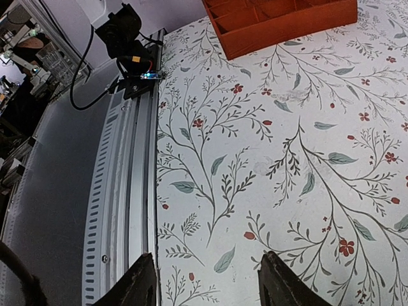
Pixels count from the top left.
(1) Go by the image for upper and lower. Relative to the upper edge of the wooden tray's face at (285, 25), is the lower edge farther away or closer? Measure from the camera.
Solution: Farther away.
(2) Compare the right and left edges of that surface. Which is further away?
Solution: Right.
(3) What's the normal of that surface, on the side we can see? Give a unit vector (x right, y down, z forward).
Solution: [0.12, 0.81, -0.58]
